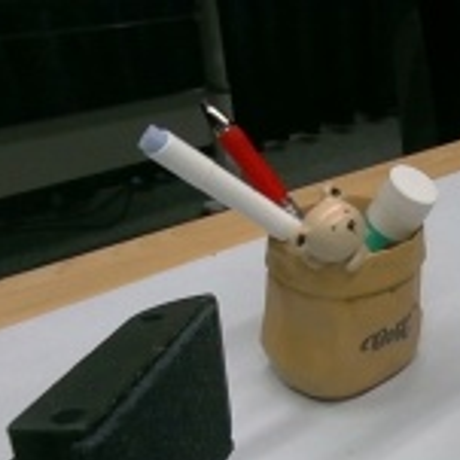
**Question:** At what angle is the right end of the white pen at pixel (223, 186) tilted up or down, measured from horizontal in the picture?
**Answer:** down by 33 deg

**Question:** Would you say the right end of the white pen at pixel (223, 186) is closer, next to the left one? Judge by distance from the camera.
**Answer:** no

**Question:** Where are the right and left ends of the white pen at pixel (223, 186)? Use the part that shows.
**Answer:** (297, 234) and (143, 134)

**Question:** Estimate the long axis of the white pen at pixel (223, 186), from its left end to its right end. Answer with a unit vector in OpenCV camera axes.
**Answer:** x=0.84, y=0.51, z=0.19

